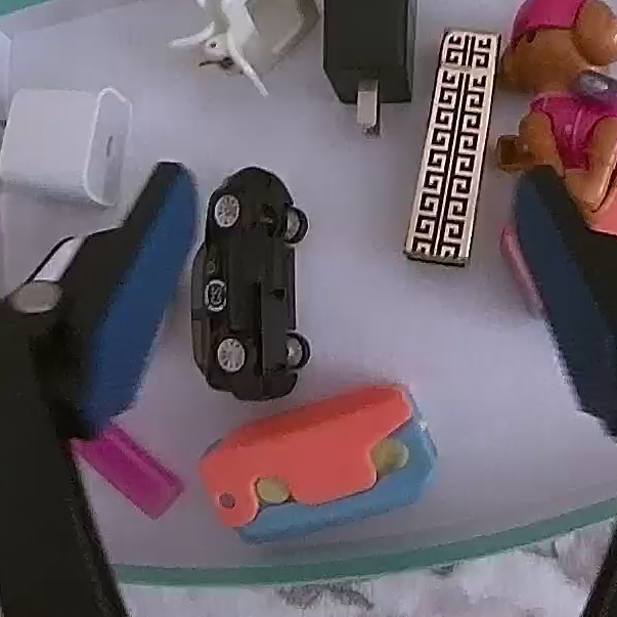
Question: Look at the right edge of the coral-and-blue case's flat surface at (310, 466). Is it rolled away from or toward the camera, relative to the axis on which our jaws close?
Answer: toward

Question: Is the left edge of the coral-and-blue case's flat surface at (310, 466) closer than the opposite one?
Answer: no

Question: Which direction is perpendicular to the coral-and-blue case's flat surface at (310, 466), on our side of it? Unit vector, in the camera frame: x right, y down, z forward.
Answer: (-0.20, 0.01, -0.98)

